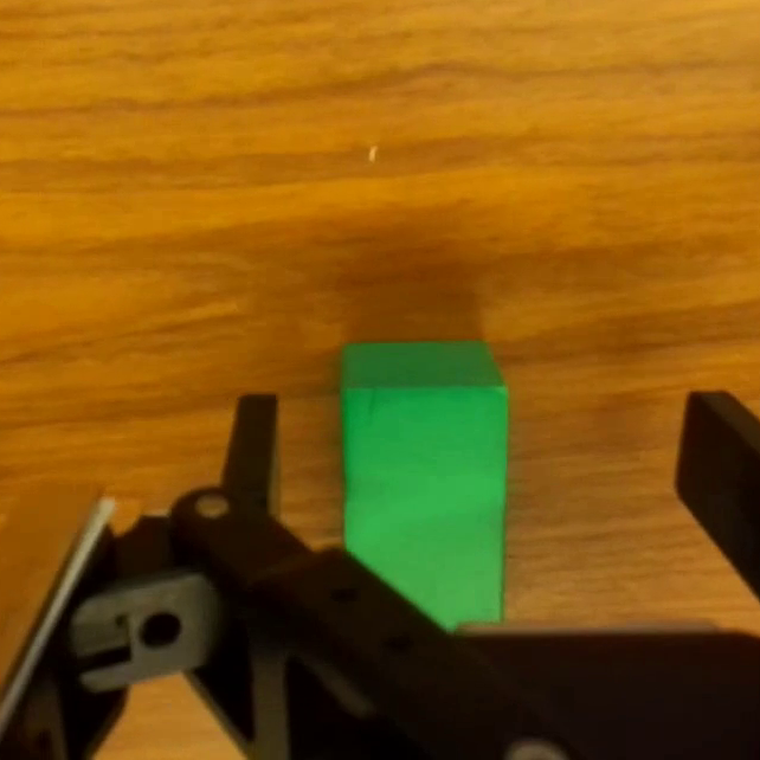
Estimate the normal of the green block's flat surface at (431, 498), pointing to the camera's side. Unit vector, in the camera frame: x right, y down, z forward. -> (0.02, 0.26, -0.97)
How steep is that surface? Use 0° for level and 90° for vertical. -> 2°.
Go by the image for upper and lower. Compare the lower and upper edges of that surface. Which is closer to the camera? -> Upper.
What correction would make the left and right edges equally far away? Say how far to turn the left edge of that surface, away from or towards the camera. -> Turn it away from the camera by 5°.
